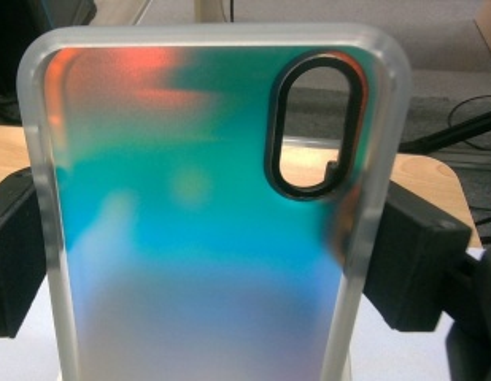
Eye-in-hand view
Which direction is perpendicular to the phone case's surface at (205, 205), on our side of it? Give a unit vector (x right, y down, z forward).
x=0.14, y=0.39, z=-0.91

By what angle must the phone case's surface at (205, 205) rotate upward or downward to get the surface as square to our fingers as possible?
turn it 6 degrees upward

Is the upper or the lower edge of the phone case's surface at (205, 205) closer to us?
the upper edge

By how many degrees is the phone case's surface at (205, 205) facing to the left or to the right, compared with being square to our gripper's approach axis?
4 degrees to the left

